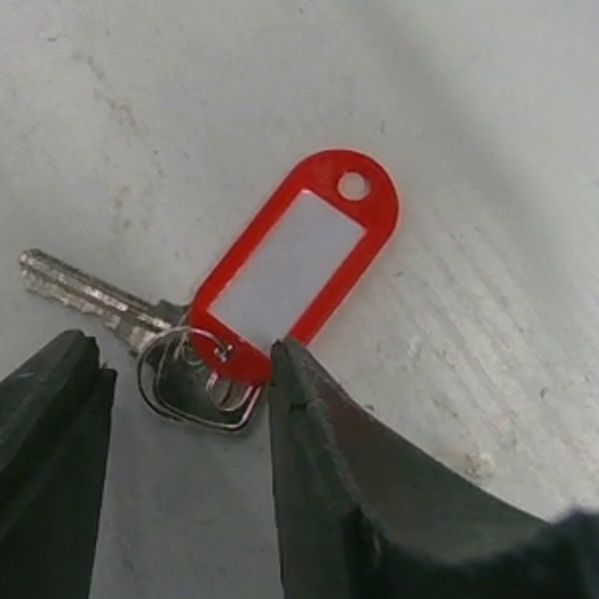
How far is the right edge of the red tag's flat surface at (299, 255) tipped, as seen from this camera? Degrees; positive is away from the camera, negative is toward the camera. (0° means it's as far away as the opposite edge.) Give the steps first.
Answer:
Normal (right, down, forward): [0.02, -0.12, -0.99]
Result: 1
